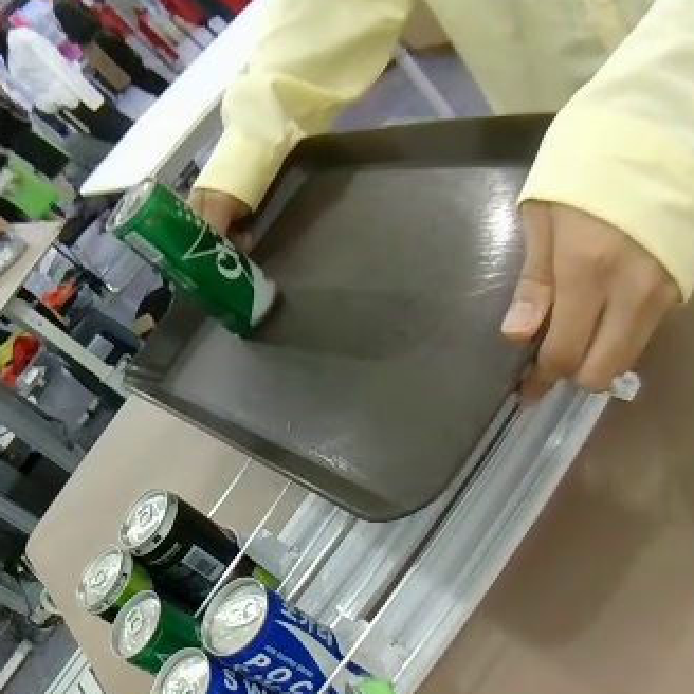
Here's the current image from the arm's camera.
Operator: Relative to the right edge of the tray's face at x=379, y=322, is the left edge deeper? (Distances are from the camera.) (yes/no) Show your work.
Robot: Normal (right, down, forward): (-0.60, -0.57, -0.57)
Result: Yes
